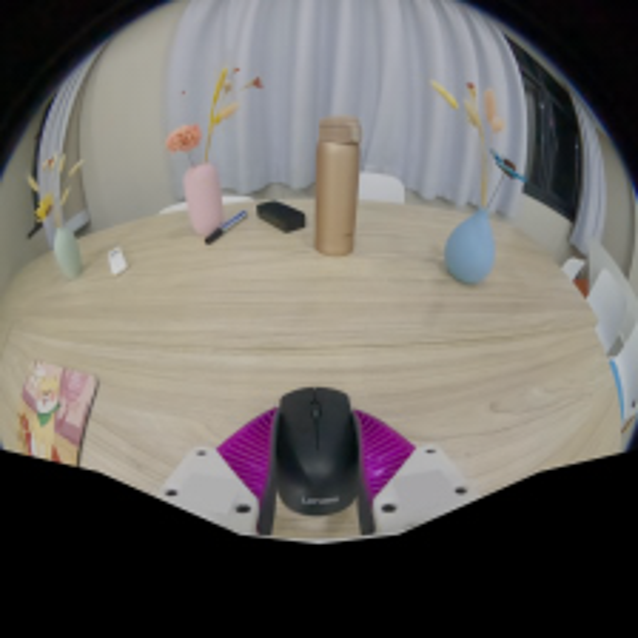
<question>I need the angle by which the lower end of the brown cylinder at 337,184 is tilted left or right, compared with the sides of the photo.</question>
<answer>Left by 3°</answer>
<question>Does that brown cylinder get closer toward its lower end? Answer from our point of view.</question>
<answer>No</answer>
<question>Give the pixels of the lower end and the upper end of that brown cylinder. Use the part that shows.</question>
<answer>333,255 and 340,117</answer>
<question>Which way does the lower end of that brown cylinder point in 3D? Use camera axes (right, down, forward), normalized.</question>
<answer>(-0.02, 0.73, 0.68)</answer>
